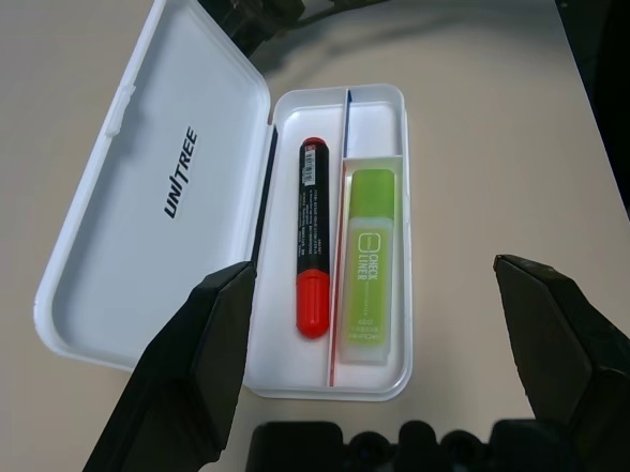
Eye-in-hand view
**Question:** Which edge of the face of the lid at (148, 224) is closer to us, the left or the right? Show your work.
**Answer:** Normal (right, down, forward): (0.87, -0.13, -0.48)
Result: The left edge

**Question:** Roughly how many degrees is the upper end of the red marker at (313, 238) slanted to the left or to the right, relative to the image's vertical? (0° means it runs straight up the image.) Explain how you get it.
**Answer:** Ends: upper (312, 137); lower (314, 337)
Result: 1° to the left

